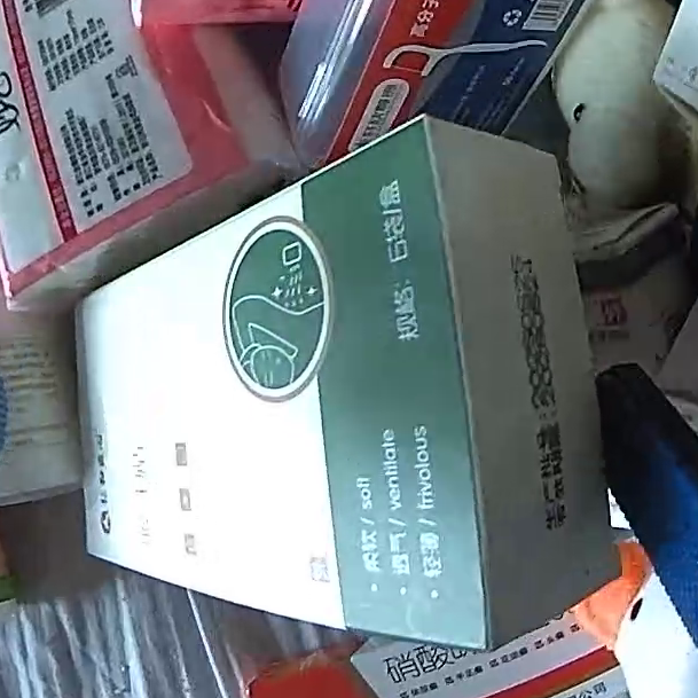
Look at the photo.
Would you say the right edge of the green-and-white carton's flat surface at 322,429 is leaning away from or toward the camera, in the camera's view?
toward the camera
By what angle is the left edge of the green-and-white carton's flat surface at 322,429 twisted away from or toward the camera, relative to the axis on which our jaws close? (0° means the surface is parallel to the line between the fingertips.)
54° away from the camera
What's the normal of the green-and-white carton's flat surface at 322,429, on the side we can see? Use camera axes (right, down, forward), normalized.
(-0.75, 0.02, -0.66)
